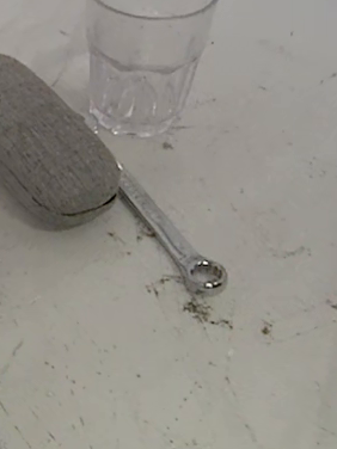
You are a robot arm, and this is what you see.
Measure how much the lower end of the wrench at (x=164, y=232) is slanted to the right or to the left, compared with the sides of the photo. 40° right
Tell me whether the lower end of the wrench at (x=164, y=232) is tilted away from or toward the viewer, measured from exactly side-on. Toward
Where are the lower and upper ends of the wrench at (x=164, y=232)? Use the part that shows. (x=215, y=293) and (x=115, y=174)
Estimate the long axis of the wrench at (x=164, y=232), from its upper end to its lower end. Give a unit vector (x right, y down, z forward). [0.54, 0.62, -0.57]
